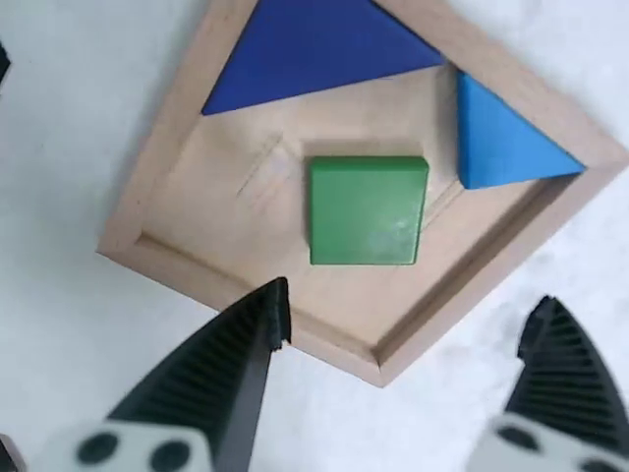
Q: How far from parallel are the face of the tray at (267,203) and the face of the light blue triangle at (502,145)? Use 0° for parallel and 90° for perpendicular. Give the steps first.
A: Normal (right, down, forward): x=-0.06, y=0.49, z=-0.87
Other normal: x=-0.02, y=0.44, z=-0.90
Result: 4 degrees
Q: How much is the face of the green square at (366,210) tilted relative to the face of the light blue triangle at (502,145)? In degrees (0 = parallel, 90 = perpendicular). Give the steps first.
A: Normal (right, down, forward): x=-0.04, y=0.53, z=-0.85
Other normal: x=-0.02, y=0.44, z=-0.90
Result: 6 degrees
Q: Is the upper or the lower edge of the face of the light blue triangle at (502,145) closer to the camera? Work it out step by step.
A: Normal (right, down, forward): x=-0.02, y=0.44, z=-0.90
Result: the upper edge
